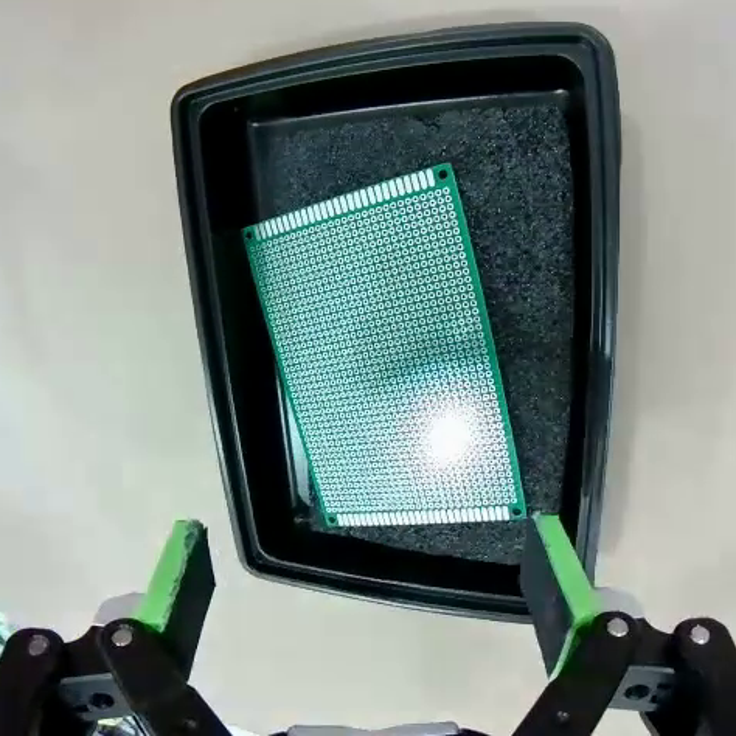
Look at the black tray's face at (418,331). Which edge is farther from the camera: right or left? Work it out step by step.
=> Normal (right, down, forward): x=-0.34, y=0.27, z=-0.90
Result: The left edge
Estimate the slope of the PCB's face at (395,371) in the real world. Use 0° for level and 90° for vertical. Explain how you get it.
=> Normal (right, down, forward): x=-0.36, y=0.28, z=-0.89
Up: x=-0.34, y=0.29, z=-0.89
Result: 1 deg
